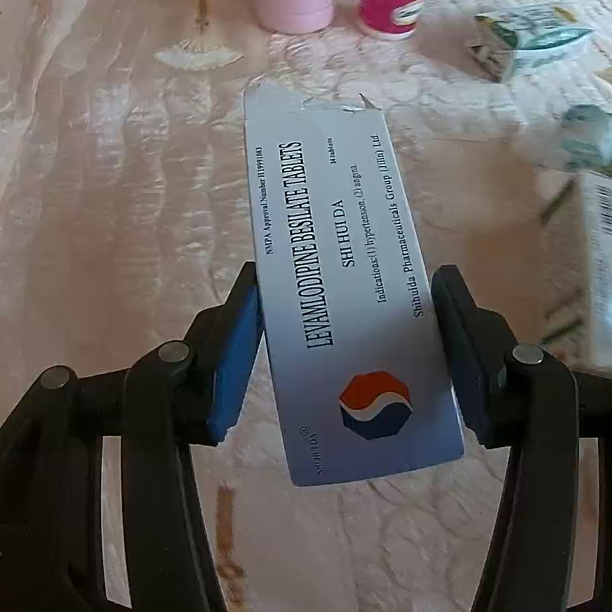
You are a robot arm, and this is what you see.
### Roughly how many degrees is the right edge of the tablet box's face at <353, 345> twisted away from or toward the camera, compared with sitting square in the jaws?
1 degree away from the camera.

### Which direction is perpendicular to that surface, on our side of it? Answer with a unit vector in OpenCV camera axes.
(-0.06, -0.18, -0.98)

